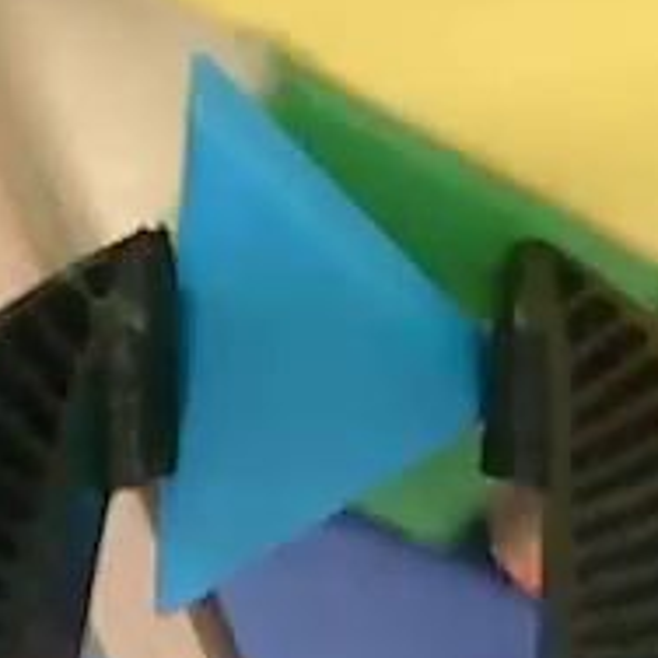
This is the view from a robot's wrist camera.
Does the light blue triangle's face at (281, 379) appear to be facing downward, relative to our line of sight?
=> Yes
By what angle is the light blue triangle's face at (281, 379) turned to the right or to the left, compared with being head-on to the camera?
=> 5 degrees left
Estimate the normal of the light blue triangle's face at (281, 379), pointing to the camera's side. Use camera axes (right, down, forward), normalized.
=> [-0.05, 0.54, -0.84]
